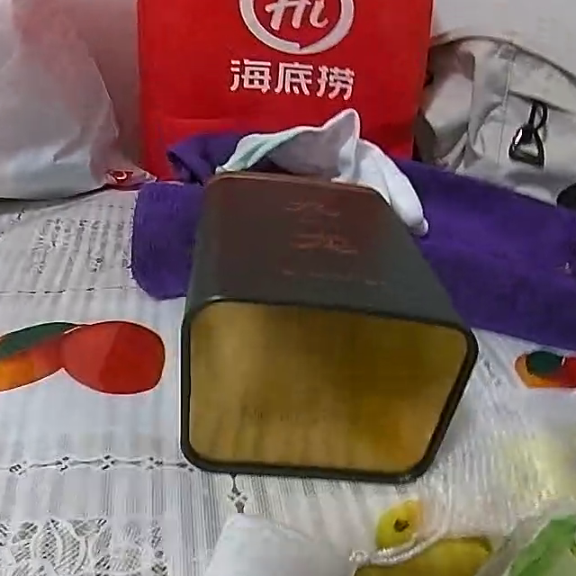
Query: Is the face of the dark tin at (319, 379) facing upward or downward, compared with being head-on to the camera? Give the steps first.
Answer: Normal (right, down, forward): [0.07, 0.46, -0.89]
Result: Downward
